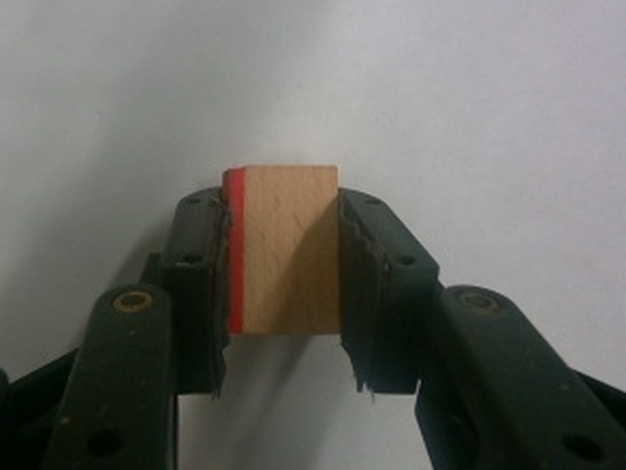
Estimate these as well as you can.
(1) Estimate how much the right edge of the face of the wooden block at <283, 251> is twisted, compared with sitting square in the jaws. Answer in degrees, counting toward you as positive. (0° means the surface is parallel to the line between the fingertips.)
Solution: -2
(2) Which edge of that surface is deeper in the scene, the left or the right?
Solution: Right.
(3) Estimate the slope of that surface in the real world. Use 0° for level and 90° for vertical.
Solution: 4°.
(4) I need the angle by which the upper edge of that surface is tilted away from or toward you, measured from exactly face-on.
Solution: Away by 2°.
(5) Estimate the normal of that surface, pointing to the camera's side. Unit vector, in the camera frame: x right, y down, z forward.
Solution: (0.20, -0.08, -0.98)
